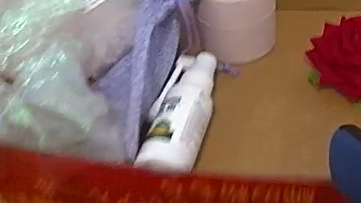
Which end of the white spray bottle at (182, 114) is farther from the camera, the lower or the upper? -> Upper
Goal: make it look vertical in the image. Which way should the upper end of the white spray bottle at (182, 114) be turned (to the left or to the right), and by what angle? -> Turn it 16 degrees left
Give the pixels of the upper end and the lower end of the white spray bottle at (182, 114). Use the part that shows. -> (200, 50) and (164, 177)
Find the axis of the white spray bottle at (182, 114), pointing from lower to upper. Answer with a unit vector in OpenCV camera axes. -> x=0.19, y=-0.63, z=0.75
